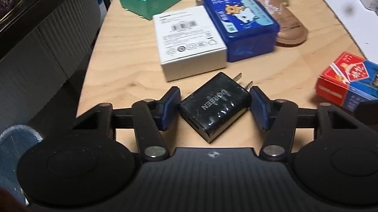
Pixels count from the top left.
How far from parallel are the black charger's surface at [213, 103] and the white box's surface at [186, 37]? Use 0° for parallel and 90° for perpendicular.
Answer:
6 degrees.
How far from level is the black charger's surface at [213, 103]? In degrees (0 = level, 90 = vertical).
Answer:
6 degrees.
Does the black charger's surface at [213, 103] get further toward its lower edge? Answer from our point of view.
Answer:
No.
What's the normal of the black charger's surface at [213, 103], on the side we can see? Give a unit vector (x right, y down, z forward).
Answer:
x=-0.07, y=-0.42, z=-0.91
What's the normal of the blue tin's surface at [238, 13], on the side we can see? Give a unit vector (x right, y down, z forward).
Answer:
x=-0.12, y=-0.49, z=-0.86
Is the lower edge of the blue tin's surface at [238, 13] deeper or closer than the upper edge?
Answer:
Closer.
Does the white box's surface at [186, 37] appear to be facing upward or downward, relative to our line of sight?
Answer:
Up.
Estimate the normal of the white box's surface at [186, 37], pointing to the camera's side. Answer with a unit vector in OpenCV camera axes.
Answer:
x=-0.13, y=-0.50, z=-0.86
